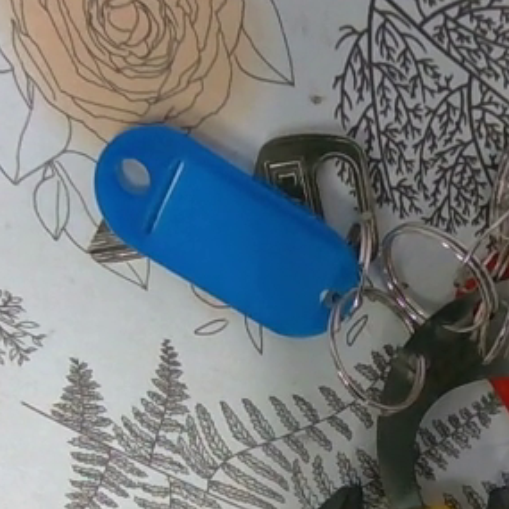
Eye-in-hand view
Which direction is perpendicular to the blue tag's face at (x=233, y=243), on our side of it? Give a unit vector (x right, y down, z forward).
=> [-0.22, 0.24, -0.94]
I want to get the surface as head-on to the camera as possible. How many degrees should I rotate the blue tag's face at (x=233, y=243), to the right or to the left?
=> Turn it right by 15°
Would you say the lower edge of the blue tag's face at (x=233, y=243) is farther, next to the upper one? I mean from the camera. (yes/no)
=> Yes
